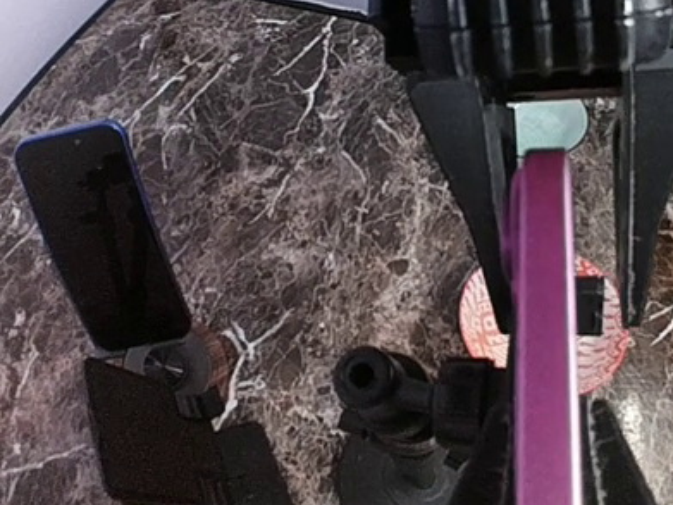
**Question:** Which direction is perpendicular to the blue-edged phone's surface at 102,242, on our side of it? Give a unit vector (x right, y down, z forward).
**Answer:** [0.17, 0.54, -0.83]

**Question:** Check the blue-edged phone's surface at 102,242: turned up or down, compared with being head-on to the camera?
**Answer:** down

